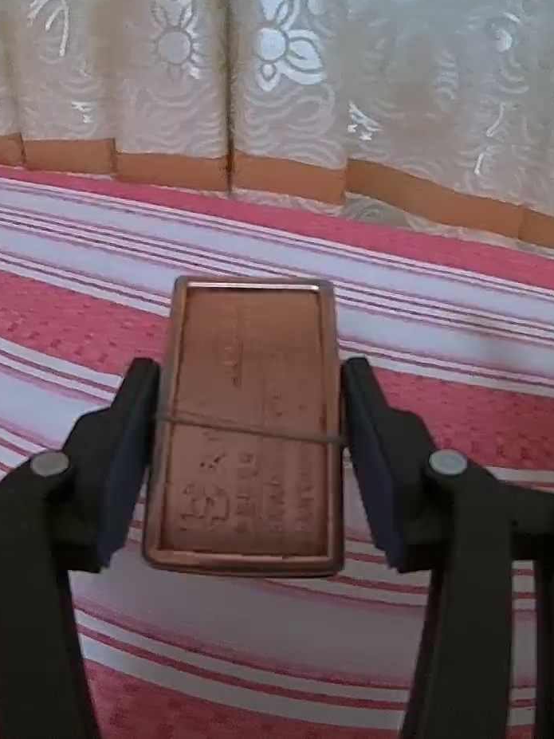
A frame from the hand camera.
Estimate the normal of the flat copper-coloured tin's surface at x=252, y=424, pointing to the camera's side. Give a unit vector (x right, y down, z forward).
(0.07, -0.41, -0.91)
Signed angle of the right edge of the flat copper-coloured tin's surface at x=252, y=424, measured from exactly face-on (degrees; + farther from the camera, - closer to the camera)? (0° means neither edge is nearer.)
2
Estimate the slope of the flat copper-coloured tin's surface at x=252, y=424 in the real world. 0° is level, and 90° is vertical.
21 degrees.
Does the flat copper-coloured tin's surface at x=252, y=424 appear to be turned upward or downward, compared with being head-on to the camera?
Upward.
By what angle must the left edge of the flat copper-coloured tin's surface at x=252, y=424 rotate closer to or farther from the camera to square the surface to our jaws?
Turn it 1 degree farther from the camera.
